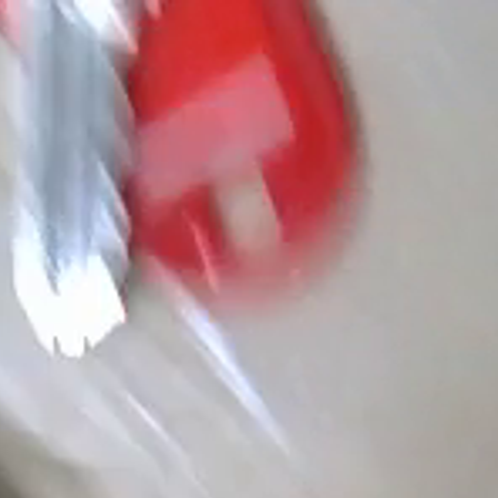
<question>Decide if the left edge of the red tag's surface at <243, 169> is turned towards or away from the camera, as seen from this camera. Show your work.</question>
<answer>Normal (right, down, forward): (-0.37, 0.31, -0.87)
Result: Away.</answer>
